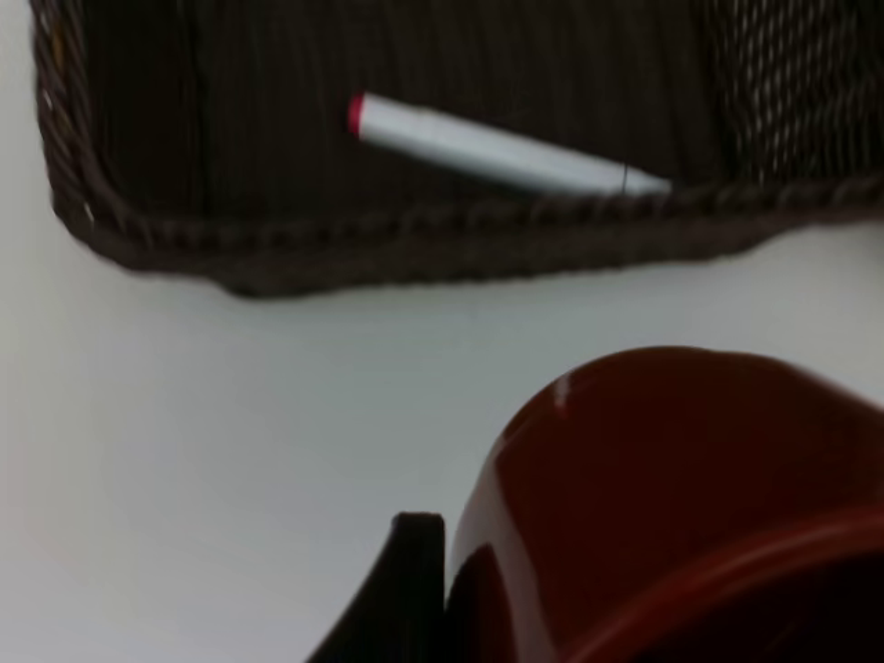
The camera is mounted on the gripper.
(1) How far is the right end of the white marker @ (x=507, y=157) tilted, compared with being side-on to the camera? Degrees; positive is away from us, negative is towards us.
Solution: 6
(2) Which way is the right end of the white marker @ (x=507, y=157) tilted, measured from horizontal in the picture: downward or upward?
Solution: Downward
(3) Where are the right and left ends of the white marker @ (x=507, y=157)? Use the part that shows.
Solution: (x=668, y=195) and (x=348, y=117)
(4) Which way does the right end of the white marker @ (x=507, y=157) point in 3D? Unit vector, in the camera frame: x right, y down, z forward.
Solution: [0.97, 0.22, 0.07]
